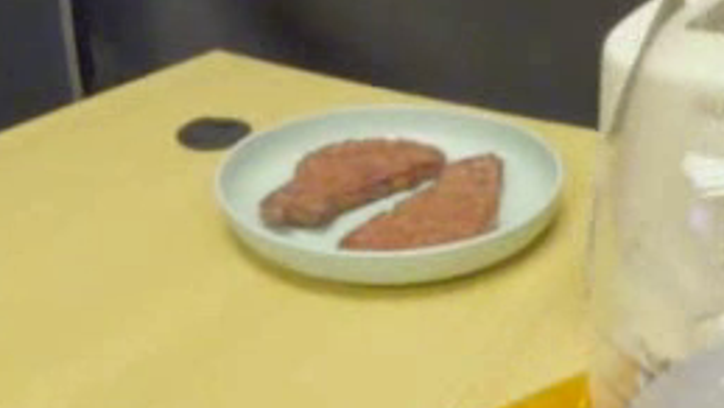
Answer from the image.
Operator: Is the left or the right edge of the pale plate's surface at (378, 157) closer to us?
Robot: The right edge
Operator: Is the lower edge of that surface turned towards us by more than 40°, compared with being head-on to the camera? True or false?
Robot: True
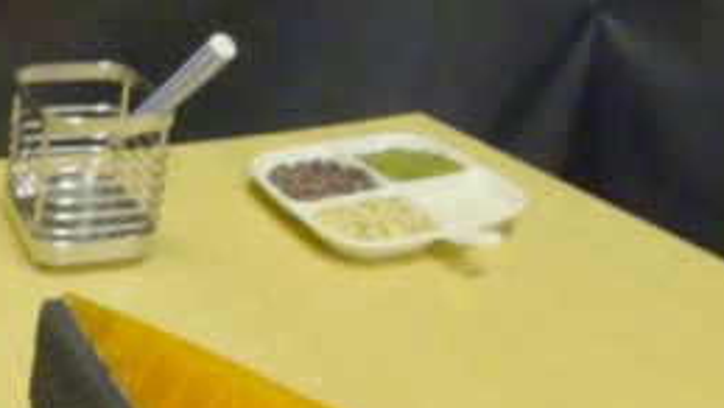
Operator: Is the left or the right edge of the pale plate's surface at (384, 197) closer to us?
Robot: The left edge
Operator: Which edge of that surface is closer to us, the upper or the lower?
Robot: The lower edge
